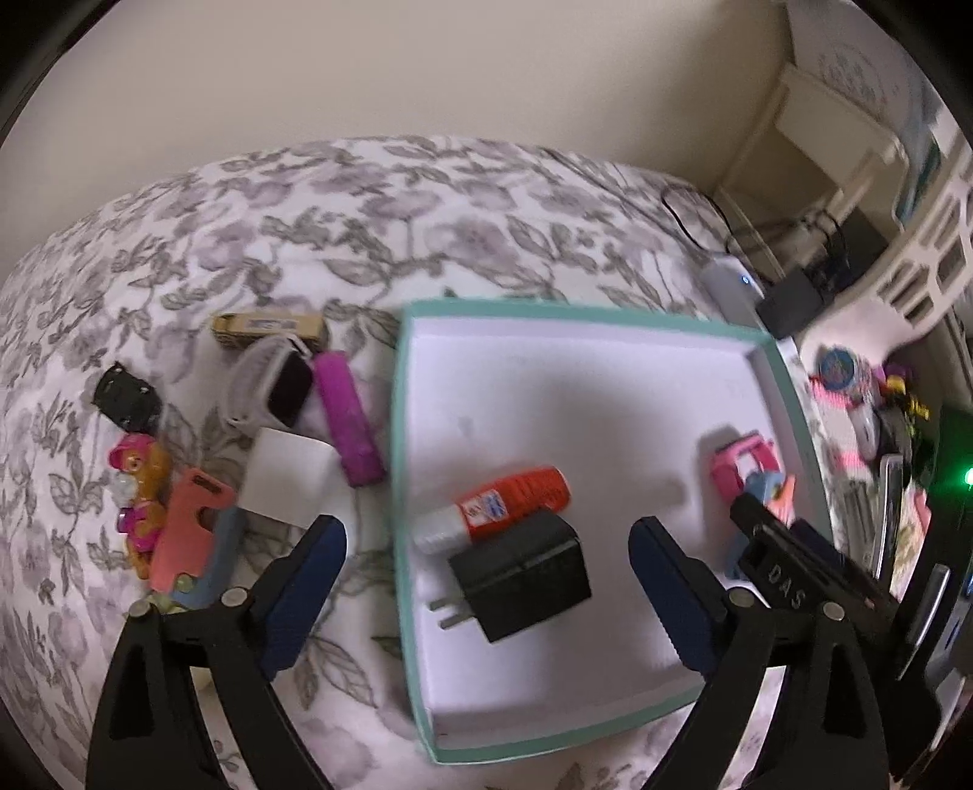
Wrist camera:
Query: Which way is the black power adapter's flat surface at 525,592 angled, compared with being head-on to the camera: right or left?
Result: Right.
